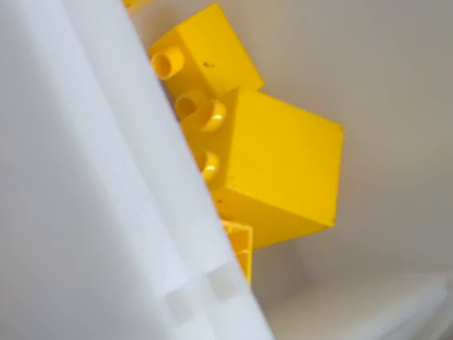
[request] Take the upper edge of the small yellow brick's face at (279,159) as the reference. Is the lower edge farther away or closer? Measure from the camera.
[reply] closer
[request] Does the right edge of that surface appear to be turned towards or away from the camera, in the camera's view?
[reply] away
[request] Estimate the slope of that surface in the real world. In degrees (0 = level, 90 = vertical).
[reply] 0°
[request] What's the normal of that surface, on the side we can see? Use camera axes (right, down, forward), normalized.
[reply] [0.64, -0.28, -0.71]
